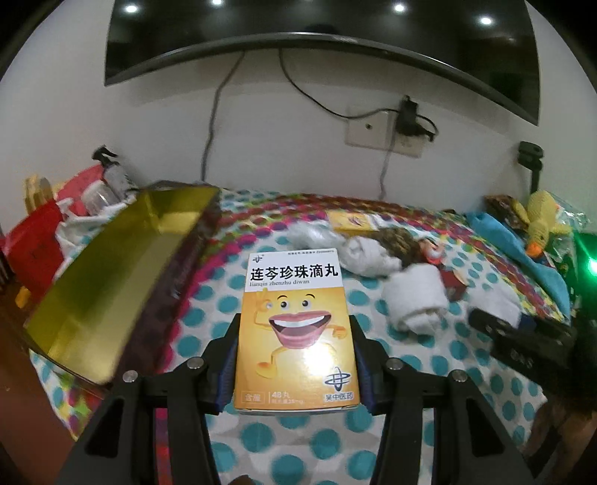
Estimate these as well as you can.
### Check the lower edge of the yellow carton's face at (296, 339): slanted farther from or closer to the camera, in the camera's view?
Closer.

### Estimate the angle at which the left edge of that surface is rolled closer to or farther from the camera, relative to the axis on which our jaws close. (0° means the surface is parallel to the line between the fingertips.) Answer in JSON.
{"direction": "farther", "degrees": 5}

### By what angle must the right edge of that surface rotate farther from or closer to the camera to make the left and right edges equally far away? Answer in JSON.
{"turn": "farther", "degrees": 4}

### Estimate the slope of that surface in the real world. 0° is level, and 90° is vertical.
16 degrees.

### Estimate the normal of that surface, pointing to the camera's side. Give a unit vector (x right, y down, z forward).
x=-0.06, y=-0.66, z=-0.74

